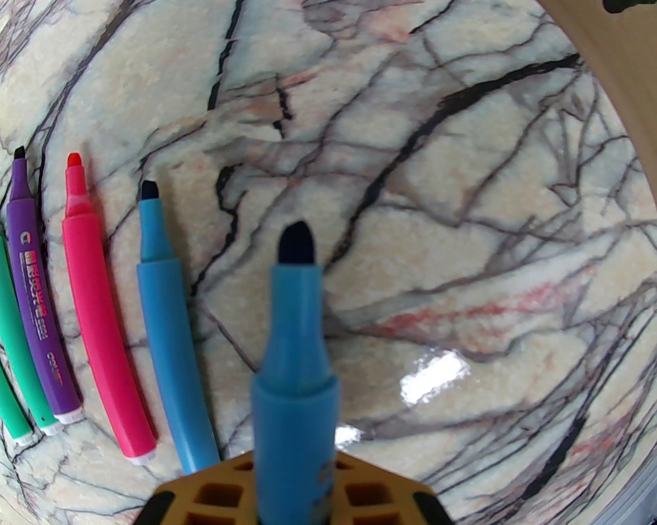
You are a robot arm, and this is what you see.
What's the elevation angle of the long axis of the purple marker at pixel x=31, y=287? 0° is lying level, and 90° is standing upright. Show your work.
Ends: upper x=19, y=147; lower x=73, y=421
Axis, lower to upper (right, down, forward): (-0.19, -0.98, -0.09)
Up: (-0.01, 0.09, -1.00)
Result: 0 degrees.
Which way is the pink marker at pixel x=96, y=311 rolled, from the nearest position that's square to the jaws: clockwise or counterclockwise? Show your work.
Ends: upper x=76, y=152; lower x=148, y=463
Axis, lower to upper (right, down, forward): (-0.17, -0.98, -0.08)
Fingers: (-0.08, -0.45, 0.89)
Result: Counterclockwise.
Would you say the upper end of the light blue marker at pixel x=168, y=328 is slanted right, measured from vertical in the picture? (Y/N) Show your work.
Ends: upper x=150, y=180; lower x=204, y=470
Result: N
